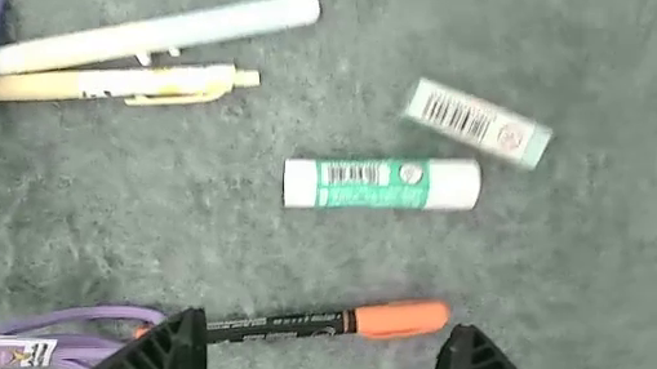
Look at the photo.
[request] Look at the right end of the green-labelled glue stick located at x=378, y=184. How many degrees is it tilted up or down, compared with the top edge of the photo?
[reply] 0°
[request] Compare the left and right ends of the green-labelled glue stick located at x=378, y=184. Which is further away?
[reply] right
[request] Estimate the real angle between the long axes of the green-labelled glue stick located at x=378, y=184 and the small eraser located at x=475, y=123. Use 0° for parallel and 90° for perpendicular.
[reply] 22°
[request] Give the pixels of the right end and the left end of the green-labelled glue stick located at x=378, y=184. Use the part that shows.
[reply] x=482, y=185 and x=283, y=184
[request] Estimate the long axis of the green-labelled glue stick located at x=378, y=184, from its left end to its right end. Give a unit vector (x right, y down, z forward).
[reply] (0.99, 0.01, 0.14)
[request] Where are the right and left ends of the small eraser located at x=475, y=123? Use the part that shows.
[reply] x=544, y=151 and x=410, y=96
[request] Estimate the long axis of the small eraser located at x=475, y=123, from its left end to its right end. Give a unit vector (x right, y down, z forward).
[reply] (0.92, 0.38, 0.10)
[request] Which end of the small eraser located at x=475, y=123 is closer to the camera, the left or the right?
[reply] left
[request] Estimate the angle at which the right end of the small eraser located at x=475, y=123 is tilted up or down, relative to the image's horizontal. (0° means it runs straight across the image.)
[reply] 22° down
